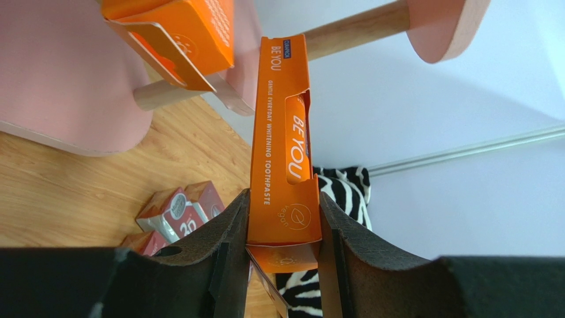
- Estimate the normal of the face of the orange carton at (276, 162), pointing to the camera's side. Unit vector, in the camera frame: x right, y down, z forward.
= [-0.06, -0.58, -0.81]
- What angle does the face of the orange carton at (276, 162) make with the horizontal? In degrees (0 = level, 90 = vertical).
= 74°
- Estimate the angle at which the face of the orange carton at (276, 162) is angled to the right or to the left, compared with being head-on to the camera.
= 5° left
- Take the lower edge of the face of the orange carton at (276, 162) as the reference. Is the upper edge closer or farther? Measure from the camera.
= Farther
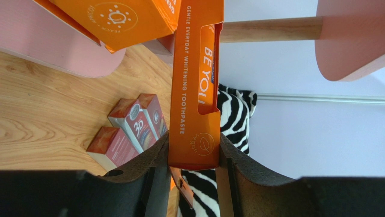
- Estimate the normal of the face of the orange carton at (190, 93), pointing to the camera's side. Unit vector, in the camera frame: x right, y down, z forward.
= [-0.05, -0.17, -0.99]
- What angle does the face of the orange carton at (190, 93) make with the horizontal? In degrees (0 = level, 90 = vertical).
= 77°
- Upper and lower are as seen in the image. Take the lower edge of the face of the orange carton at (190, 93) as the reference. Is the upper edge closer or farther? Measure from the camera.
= Farther
